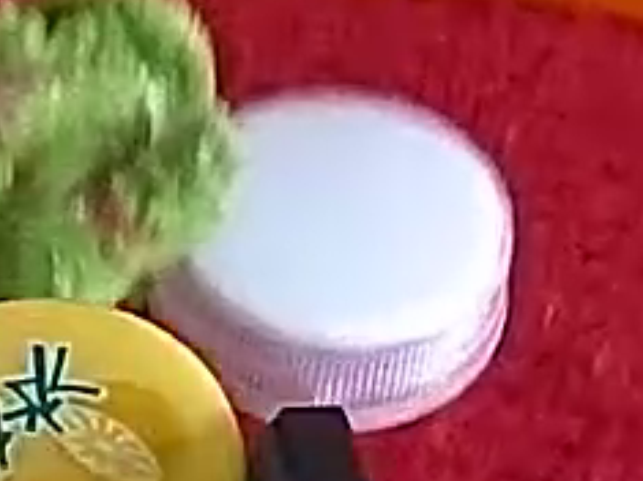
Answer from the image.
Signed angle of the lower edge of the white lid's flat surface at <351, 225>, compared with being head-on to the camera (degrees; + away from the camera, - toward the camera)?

-43

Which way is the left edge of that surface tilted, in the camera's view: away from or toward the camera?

toward the camera

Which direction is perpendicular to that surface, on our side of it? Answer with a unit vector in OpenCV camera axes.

(0.11, -0.67, -0.74)

